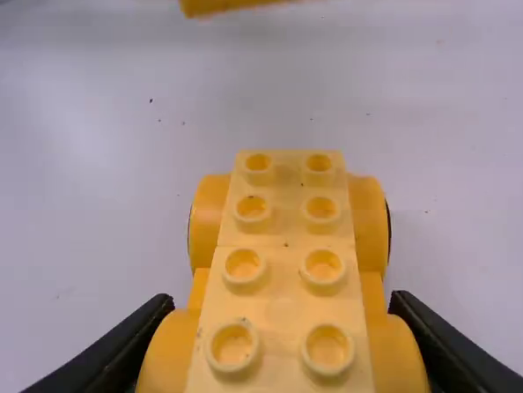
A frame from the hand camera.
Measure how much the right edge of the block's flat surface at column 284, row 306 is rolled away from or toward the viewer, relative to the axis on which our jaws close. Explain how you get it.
Normal (right, down, forward): (-0.06, -0.73, -0.68)
Line between the fingertips: (1.00, -0.01, -0.07)
Result: 0 degrees

